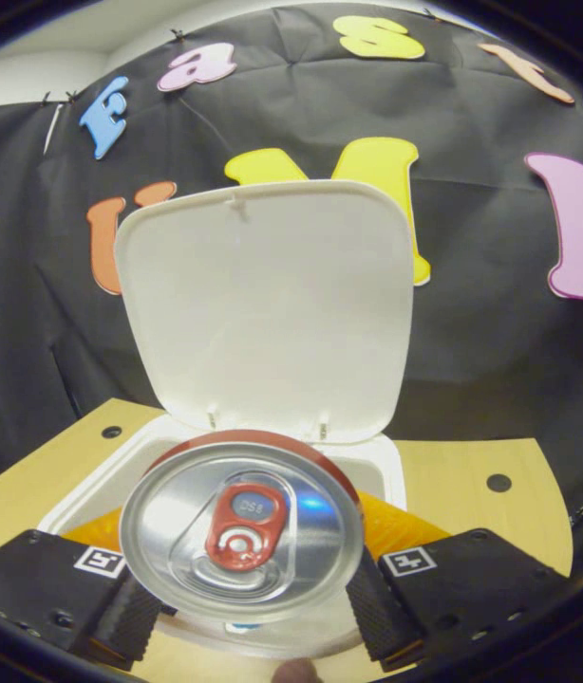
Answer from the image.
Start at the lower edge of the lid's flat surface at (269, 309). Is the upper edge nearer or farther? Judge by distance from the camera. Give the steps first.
Normal (right, down, forward): x=-0.17, y=0.32, z=-0.93
Result: Nearer.

